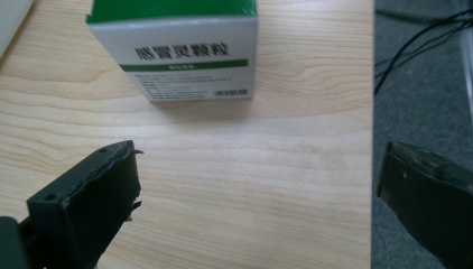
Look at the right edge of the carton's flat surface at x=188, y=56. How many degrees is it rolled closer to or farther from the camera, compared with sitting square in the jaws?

2° farther

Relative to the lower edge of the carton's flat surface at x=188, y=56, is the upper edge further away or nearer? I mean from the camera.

Nearer

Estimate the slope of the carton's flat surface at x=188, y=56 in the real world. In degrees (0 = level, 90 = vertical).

90°

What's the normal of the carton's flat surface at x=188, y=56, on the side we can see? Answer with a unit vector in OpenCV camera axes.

x=0.03, y=0.94, z=-0.33

